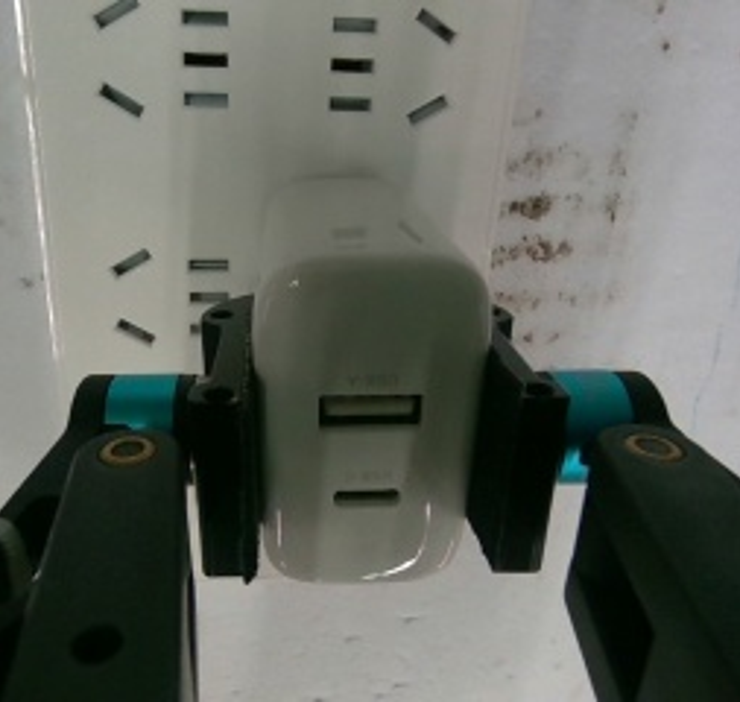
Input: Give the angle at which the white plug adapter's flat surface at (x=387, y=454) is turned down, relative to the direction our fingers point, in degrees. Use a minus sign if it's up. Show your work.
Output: Normal (right, down, forward): [0.20, 0.37, -0.91]
Fingers: [-0.12, -0.31, 0.94]
Result: 4
